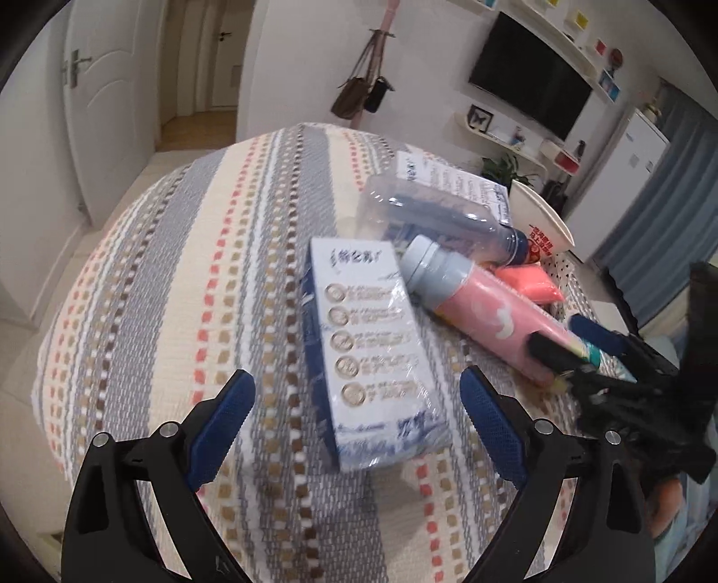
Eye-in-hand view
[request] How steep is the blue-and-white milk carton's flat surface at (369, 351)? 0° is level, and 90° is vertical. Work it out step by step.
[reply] Normal (right, down, forward): (0.25, -0.57, -0.78)
Up: (0.25, -0.57, -0.78)
Result: 0°.
